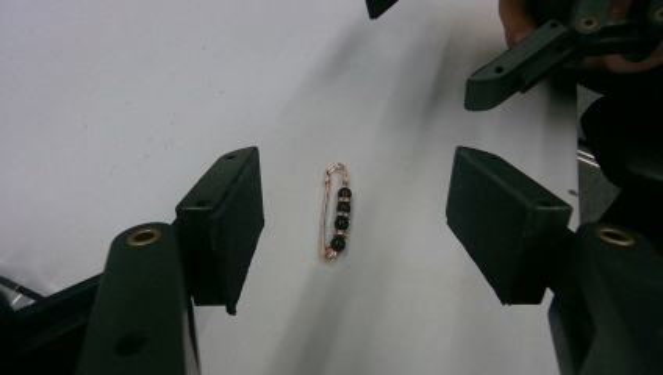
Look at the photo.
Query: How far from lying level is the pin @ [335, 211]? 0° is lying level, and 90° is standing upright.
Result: 2°
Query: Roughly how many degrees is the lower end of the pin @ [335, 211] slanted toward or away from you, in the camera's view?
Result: 30° toward
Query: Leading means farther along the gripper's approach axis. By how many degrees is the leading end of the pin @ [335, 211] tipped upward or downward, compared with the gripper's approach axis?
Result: 39° up
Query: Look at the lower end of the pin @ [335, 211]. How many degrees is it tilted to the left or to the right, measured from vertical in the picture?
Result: 4° left
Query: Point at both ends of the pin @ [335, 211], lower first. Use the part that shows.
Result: [331, 260] and [338, 163]
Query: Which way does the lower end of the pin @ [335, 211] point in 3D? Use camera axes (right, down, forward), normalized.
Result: x=-0.07, y=0.83, z=-0.55
